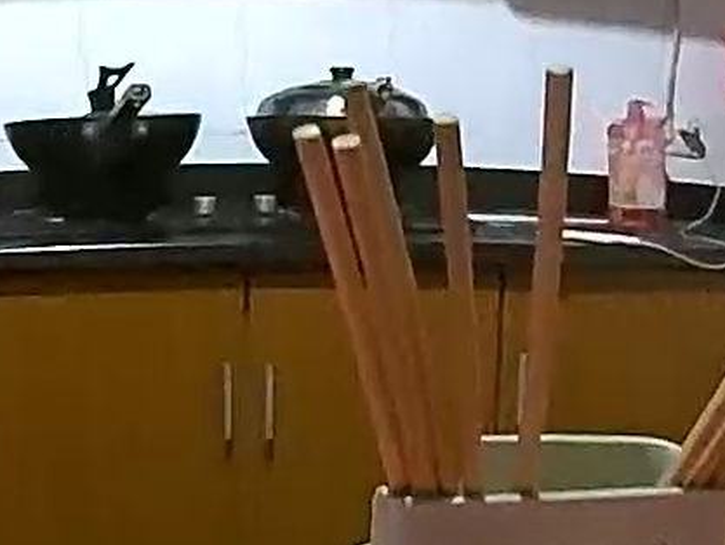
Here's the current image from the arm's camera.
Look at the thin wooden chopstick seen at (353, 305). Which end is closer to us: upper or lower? Upper
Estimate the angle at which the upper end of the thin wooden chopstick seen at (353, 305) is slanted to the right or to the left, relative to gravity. Left by 14°
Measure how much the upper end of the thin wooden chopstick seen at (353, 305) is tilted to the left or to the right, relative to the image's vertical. Left by 14°
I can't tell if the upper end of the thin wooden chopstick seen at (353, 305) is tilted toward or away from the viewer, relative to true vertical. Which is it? Toward
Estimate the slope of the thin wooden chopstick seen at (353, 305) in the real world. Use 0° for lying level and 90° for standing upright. 59°
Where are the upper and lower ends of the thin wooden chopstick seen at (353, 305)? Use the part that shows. (305, 123) and (397, 488)
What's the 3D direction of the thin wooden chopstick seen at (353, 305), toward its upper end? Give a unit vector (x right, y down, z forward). [-0.19, -0.82, -0.54]
